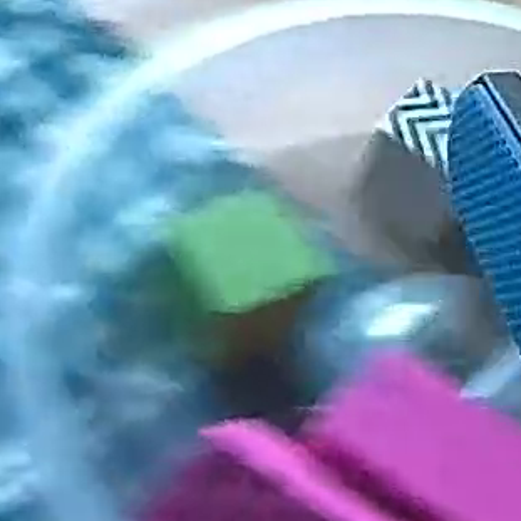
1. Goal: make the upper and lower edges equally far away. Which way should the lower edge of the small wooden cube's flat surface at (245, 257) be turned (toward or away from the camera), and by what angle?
turn it away from the camera by 33 deg
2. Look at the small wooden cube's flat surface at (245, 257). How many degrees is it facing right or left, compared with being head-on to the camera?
right by 12 deg
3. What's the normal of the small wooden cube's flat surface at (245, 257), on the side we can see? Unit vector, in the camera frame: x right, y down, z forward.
x=0.18, y=-0.54, z=-0.82
